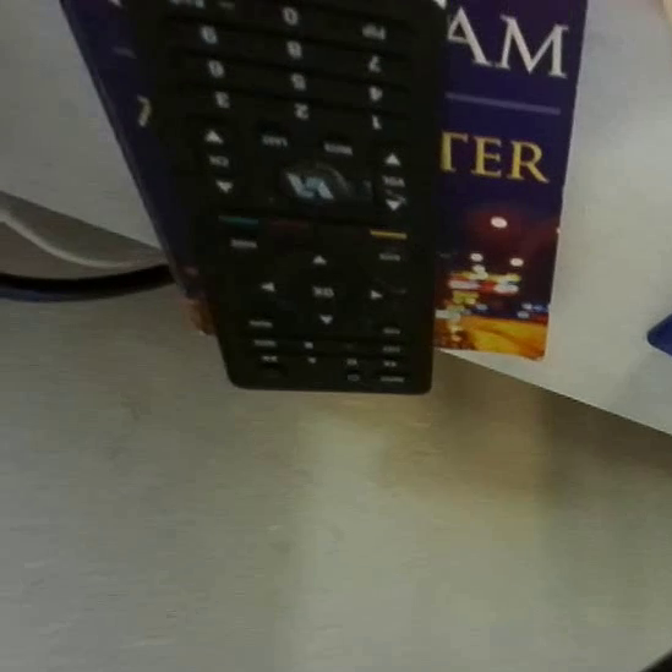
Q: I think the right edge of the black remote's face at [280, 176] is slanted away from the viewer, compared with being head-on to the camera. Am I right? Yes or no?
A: No.
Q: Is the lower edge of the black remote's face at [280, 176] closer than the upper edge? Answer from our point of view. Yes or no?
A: No.
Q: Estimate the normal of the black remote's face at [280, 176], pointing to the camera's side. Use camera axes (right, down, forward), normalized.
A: (-0.09, 0.80, -0.59)
